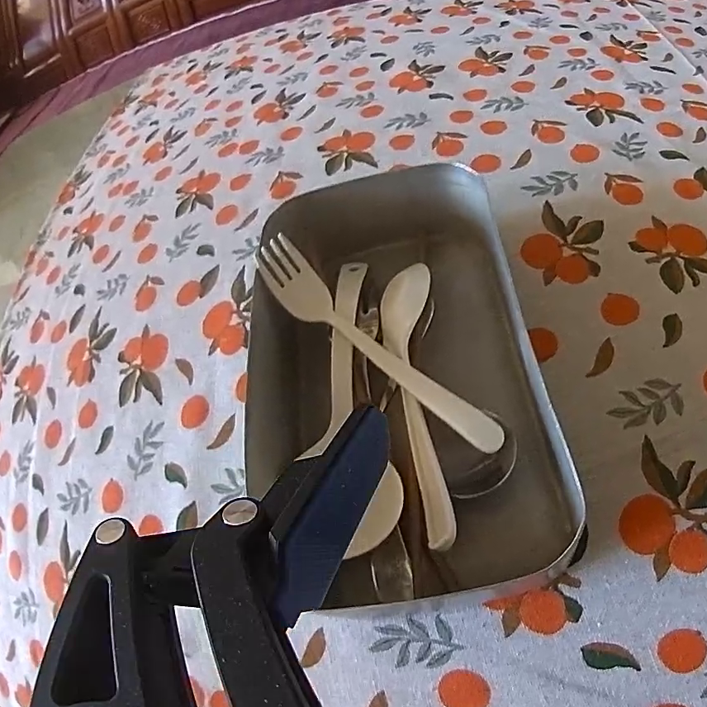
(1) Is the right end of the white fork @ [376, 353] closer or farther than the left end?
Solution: Closer.
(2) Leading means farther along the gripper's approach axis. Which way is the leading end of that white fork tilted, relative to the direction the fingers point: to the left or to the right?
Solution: Left.
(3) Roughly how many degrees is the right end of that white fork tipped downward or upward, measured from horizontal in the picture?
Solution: 38° down.
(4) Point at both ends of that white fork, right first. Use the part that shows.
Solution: [502, 445] and [257, 252]
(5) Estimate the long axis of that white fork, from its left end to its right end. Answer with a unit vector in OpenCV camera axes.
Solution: (0.70, 0.55, -0.45)
